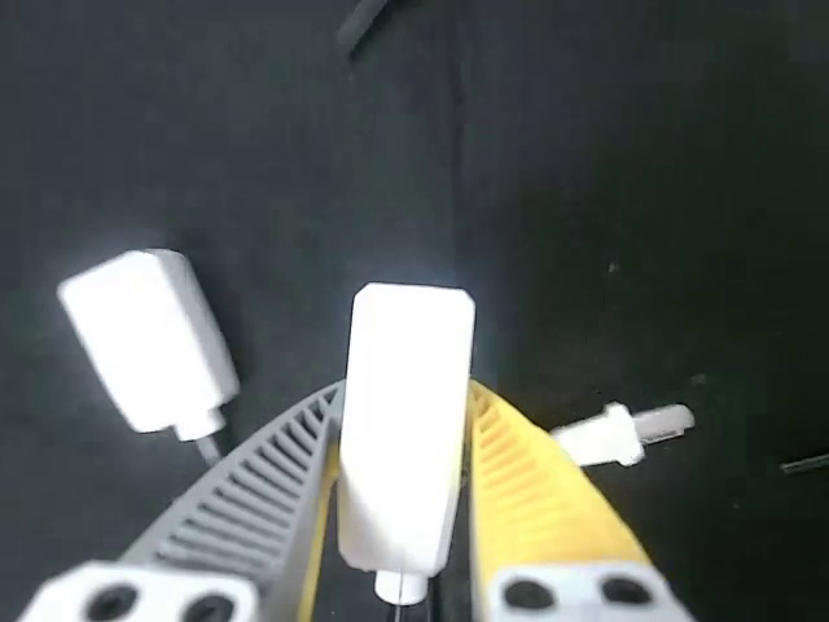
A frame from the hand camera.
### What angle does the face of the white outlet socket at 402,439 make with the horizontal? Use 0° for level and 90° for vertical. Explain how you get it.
Normal (right, down, forward): x=-0.03, y=0.02, z=-1.00
Up: x=-0.08, y=0.15, z=-0.98
Result: 8 degrees.

